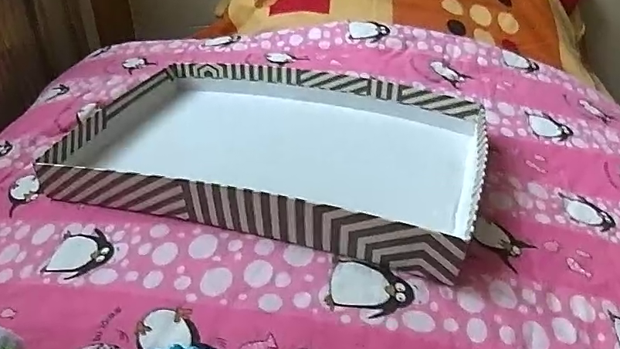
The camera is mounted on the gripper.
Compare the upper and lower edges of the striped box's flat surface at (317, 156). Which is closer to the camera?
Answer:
lower
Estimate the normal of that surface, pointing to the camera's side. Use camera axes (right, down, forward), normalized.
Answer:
x=0.01, y=-0.85, z=-0.53
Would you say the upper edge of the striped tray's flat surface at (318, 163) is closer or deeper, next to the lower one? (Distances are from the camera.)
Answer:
deeper
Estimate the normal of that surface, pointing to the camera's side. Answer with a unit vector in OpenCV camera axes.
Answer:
x=0.01, y=-0.84, z=-0.53
